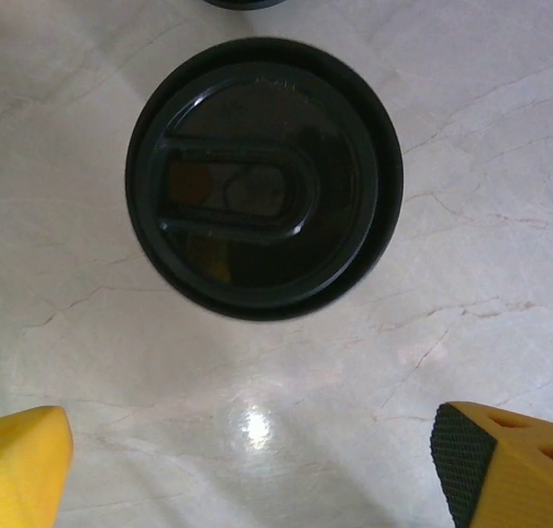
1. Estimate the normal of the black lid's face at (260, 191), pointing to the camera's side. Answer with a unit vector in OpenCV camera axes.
x=-0.07, y=0.21, z=-0.98
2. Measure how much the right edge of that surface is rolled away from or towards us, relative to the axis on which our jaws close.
Towards by 7°
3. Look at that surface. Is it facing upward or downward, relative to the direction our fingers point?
Up
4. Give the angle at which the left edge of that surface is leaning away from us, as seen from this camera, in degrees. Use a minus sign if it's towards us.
6
